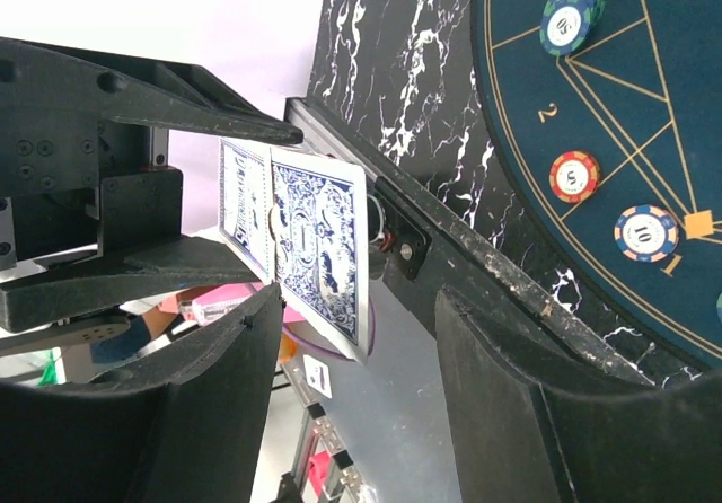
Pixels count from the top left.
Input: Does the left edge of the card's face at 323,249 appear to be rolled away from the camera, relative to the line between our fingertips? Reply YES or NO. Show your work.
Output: Normal (right, down, forward): x=-0.83, y=0.17, z=-0.53
Line between the fingertips: x=1.00, y=0.00, z=0.00
Result: YES
